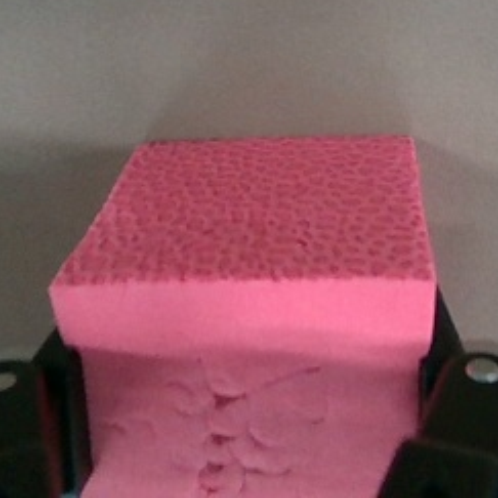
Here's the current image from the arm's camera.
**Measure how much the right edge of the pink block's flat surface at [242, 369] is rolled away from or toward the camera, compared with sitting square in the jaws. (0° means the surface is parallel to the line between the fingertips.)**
3° toward.

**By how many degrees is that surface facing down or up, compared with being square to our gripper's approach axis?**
5° down.

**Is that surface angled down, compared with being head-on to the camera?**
Yes.

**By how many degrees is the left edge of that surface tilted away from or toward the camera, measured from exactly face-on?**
8° away.

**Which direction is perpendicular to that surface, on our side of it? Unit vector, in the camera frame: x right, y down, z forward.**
x=-0.11, y=0.48, z=-0.87

